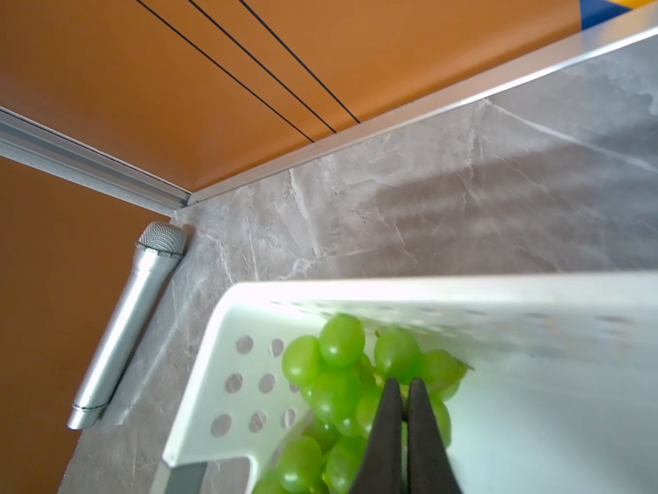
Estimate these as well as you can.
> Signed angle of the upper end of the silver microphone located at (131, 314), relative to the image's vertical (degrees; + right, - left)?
24
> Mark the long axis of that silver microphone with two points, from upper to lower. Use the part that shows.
(171, 224) and (79, 429)
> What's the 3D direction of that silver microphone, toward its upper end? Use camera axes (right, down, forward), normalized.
x=0.37, y=-0.93, z=-0.04
